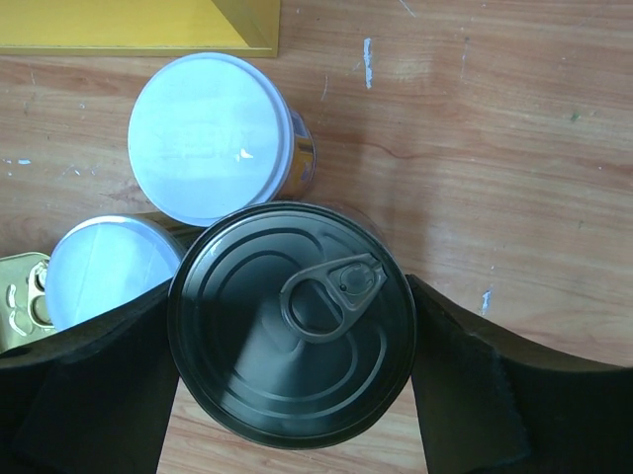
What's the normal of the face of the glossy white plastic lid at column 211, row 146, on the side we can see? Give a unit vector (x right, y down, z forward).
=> x=-0.19, y=0.13, z=-0.97
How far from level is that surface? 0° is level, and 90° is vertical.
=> 3°
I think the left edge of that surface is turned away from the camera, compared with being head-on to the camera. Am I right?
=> yes
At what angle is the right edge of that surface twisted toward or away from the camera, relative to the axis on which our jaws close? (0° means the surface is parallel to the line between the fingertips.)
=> toward by 11°
